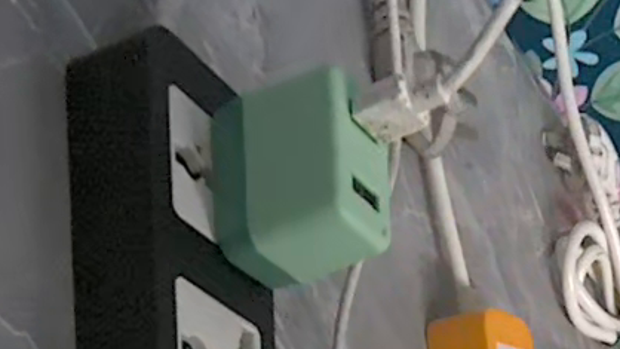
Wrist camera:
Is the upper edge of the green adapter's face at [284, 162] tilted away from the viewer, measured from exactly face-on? yes
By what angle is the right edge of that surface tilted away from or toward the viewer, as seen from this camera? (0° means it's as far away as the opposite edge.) 38° toward the viewer
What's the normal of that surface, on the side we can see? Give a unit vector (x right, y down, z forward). (-0.56, -0.32, -0.76)
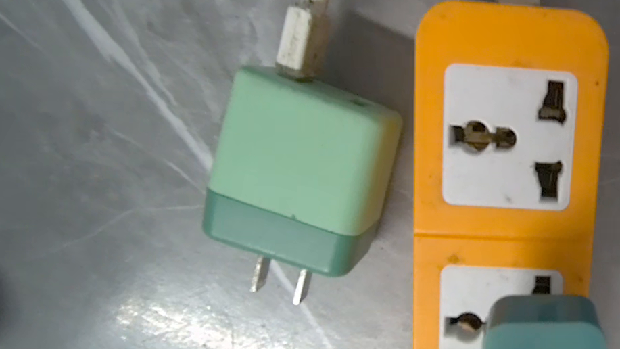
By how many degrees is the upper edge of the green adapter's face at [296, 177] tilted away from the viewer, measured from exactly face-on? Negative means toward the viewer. -11
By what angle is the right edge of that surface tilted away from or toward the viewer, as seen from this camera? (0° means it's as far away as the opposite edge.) 22° toward the viewer
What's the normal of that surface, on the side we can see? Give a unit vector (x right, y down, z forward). (-0.34, 0.17, -0.92)
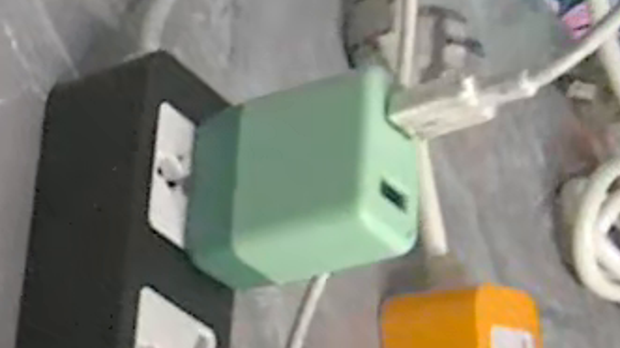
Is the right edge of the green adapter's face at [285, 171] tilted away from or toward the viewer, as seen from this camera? toward the viewer
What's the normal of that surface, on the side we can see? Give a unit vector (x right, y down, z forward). (-0.44, -0.32, -0.84)
